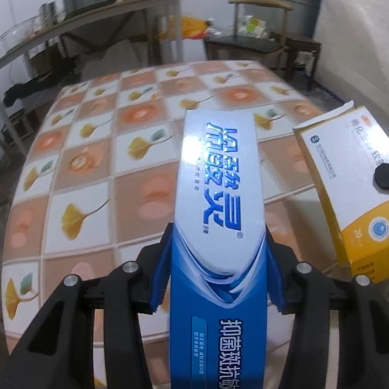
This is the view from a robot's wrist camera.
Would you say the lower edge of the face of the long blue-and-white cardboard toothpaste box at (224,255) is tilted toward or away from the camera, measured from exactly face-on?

Toward

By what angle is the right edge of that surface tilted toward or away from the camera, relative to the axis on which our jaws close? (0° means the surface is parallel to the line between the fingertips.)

7° away

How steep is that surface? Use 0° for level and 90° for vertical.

13°

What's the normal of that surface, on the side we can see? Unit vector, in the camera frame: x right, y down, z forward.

(0.05, -0.44, -0.90)

